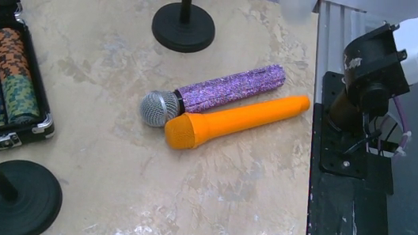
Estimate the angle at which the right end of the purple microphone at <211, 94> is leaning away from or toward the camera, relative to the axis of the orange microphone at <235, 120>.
0°.
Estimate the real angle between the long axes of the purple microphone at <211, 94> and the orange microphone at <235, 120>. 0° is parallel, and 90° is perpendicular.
3°.
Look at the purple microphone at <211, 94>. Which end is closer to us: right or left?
The left end.
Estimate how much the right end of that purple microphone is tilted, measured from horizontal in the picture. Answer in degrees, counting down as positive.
-15
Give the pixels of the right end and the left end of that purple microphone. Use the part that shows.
<285, 74> and <140, 113>
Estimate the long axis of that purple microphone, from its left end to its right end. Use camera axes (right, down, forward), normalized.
(0.86, -0.25, 0.45)
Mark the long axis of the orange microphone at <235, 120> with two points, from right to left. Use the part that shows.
<309, 102> and <166, 138>
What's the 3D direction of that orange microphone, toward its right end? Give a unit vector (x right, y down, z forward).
(0.87, -0.20, 0.45)
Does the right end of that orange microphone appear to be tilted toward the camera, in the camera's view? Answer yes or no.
No.
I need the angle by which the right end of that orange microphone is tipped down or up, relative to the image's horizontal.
14° up.
